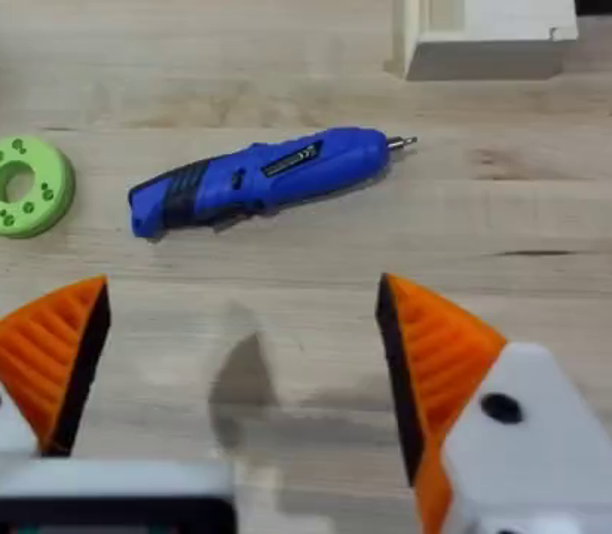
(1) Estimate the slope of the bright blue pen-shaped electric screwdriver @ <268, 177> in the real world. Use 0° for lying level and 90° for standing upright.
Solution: 2°
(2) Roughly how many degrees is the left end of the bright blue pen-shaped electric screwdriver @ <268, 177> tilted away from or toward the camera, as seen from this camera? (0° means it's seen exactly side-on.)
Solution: 0°
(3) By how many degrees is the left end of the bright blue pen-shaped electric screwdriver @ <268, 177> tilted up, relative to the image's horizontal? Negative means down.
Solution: -15
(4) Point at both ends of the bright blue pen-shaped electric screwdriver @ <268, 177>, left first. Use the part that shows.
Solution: <128, 214> and <416, 139>
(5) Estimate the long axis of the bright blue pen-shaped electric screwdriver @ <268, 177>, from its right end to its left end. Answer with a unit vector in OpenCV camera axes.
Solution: [-0.97, 0.24, -0.03]
